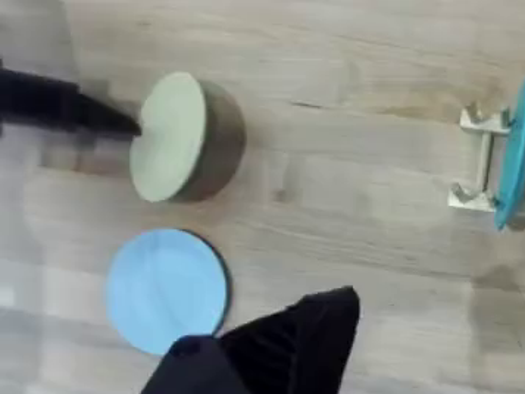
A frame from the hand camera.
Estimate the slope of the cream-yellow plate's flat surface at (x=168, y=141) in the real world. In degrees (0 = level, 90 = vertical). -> 15 degrees
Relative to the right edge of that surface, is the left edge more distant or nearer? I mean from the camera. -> more distant
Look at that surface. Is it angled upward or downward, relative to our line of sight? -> up
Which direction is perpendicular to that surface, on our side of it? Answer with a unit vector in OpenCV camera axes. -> x=-0.64, y=-0.19, z=-0.74
